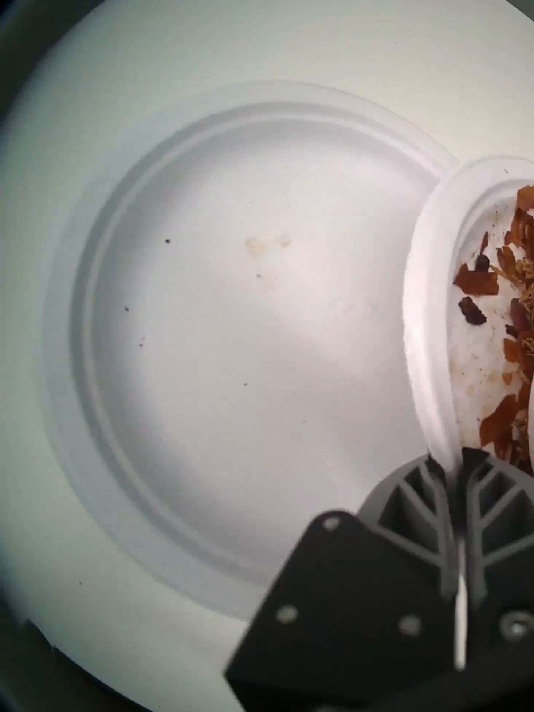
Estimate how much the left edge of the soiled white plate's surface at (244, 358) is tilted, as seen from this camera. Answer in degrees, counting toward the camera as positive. 6
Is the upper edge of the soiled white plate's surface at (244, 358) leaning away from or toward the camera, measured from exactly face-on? away from the camera
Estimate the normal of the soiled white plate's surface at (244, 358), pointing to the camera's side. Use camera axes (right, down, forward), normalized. [0.16, -0.18, -0.97]
